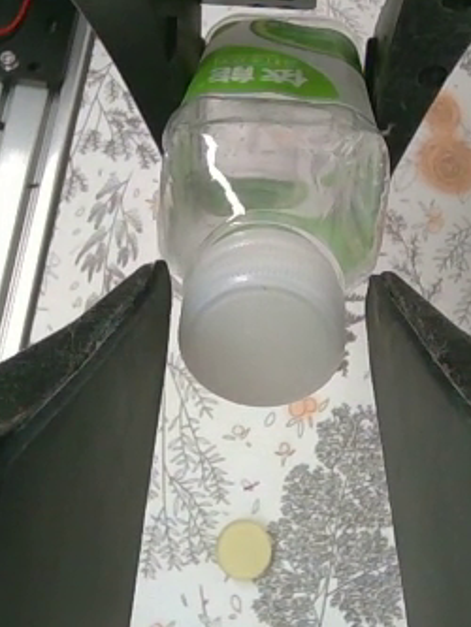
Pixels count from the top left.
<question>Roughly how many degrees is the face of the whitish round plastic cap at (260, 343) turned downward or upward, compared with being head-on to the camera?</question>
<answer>down by 34 degrees</answer>
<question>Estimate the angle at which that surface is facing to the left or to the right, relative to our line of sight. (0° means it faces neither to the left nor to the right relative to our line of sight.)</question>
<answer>0 degrees</answer>
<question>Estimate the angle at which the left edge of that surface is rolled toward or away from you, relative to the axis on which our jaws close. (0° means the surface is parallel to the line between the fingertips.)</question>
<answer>toward by 1 degree</answer>
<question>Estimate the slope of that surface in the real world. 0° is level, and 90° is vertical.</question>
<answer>45 degrees</answer>
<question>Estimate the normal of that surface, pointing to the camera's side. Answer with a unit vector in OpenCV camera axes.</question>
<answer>(-0.03, 0.52, -0.85)</answer>
